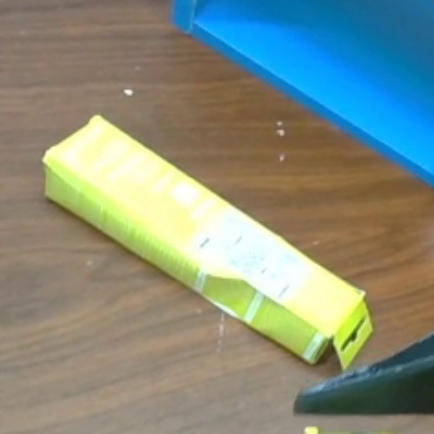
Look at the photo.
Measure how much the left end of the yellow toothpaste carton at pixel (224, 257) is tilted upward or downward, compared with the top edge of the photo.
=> 32 degrees up
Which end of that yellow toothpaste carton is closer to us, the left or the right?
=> right
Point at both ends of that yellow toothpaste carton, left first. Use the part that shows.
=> (50, 147) and (362, 345)
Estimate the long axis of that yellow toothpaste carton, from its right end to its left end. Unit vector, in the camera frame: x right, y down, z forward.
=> x=-0.82, y=-0.55, z=0.20
